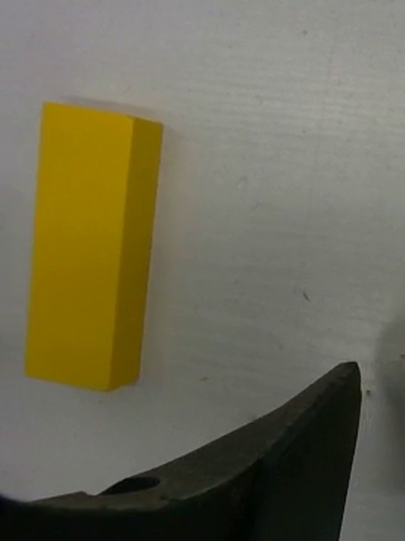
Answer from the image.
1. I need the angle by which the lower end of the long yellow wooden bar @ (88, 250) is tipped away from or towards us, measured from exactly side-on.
11° away from us
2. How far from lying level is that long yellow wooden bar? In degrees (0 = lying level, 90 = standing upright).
1°
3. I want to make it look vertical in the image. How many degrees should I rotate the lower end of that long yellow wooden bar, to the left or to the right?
Turn it 6° to the right
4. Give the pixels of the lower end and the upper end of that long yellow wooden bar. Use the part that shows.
(75, 391) and (103, 109)
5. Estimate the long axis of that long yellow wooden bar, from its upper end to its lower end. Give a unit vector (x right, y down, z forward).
x=-0.13, y=0.97, z=0.20
